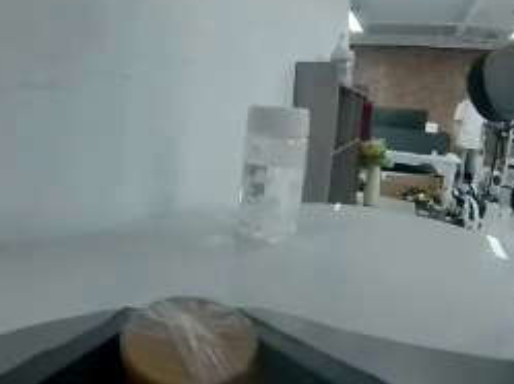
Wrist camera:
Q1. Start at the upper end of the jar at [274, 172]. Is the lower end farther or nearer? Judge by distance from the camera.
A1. Farther

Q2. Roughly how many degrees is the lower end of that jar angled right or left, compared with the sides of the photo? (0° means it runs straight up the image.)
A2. 8° left

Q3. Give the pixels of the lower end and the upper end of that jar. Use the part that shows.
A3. [263, 239] and [282, 106]

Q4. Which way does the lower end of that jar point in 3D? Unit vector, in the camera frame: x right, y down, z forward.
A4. (-0.13, 0.94, 0.31)

